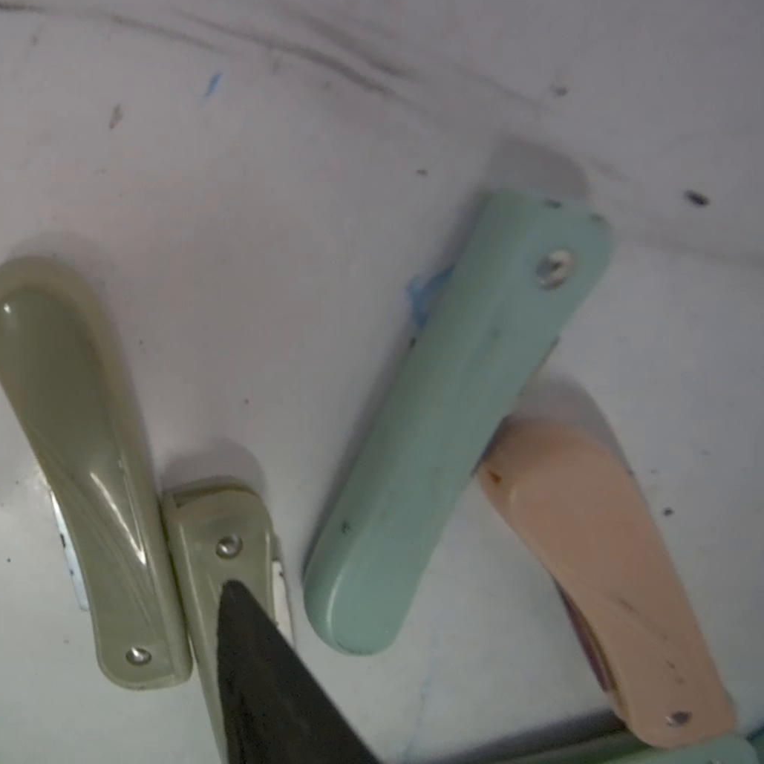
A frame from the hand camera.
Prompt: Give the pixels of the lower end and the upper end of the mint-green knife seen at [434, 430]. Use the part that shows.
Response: [323, 640] and [555, 198]

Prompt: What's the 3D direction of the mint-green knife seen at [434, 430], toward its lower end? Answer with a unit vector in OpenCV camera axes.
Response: x=-0.41, y=0.89, z=0.21

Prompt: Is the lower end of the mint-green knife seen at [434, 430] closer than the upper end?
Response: No.

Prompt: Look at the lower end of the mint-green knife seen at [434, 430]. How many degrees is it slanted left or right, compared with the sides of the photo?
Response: 28 degrees left.

